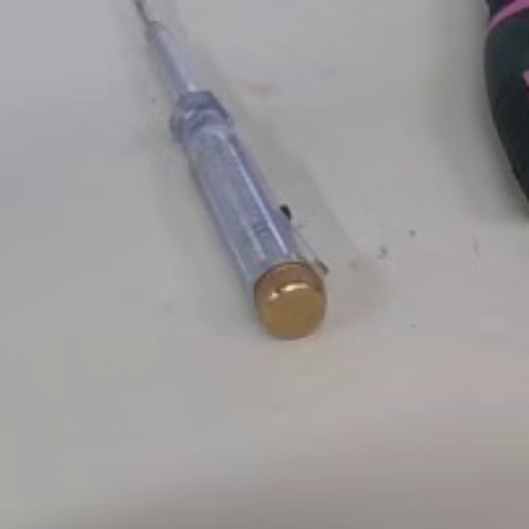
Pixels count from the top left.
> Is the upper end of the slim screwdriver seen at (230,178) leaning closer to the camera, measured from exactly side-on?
no
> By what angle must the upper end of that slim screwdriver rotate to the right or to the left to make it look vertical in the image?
turn it to the right by 27°
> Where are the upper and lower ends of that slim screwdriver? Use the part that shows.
(139,0) and (309,334)
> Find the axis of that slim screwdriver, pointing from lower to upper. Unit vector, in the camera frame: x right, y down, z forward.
[-0.27, -0.54, 0.80]
